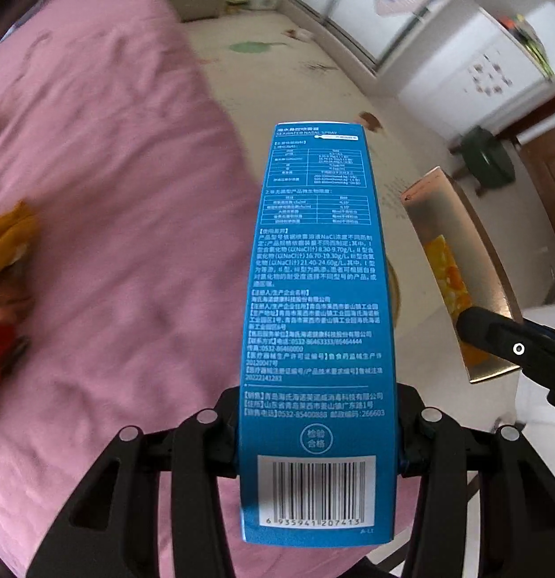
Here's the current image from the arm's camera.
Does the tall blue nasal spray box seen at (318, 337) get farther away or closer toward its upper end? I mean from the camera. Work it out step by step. Ends: upper (315, 121); lower (321, 550)
Axis, lower to upper (right, down, forward): (0.04, -0.92, 0.39)
Result: farther away
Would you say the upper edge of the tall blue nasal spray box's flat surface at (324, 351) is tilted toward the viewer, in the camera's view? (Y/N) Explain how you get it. Normal (right, down, forward): (-0.14, -0.40, -0.91)
Result: N
